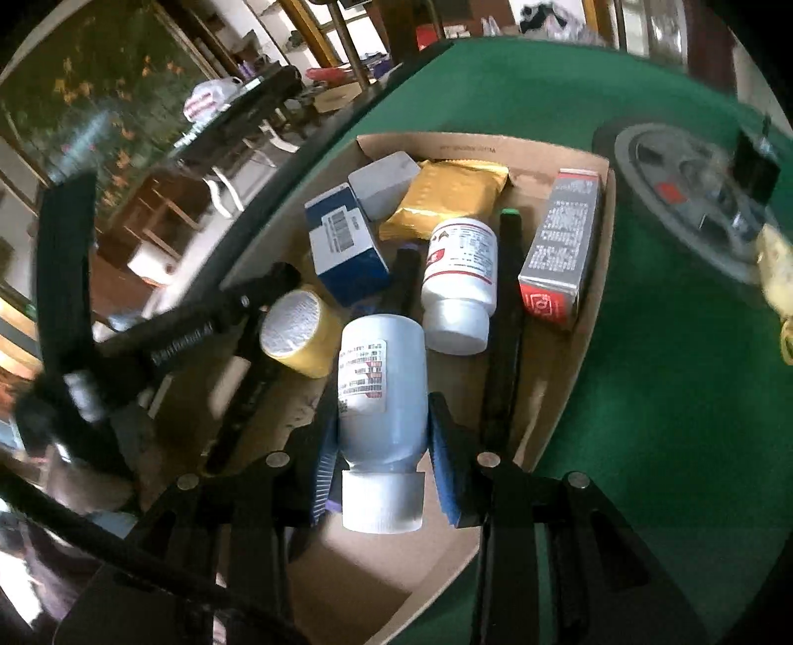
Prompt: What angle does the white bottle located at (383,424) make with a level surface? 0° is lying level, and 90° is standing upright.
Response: 4°

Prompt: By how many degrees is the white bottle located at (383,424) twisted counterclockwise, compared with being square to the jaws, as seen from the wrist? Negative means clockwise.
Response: -1

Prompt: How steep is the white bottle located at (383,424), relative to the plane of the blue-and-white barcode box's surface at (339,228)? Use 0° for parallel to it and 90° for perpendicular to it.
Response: 5°

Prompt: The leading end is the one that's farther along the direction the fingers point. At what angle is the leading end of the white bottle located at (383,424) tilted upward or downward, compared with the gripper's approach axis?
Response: upward by 52°

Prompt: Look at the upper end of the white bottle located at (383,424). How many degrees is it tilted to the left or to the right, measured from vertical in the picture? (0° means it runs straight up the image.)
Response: to the right by 1°

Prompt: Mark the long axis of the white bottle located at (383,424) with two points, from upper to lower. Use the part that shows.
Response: (384,314) and (381,533)

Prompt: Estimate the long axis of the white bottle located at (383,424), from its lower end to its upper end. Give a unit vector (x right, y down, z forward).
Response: x=-0.01, y=-0.91, z=0.40

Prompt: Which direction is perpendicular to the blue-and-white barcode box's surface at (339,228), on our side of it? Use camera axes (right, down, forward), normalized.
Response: x=-0.27, y=-0.47, z=-0.84

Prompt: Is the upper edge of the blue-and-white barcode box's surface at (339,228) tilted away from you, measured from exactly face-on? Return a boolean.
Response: true

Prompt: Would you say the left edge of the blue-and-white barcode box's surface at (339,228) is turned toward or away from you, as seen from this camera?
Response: away from me

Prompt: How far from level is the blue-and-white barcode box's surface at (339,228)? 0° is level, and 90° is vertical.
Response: 3°

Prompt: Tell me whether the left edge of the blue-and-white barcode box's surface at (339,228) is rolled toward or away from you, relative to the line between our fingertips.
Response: away from me

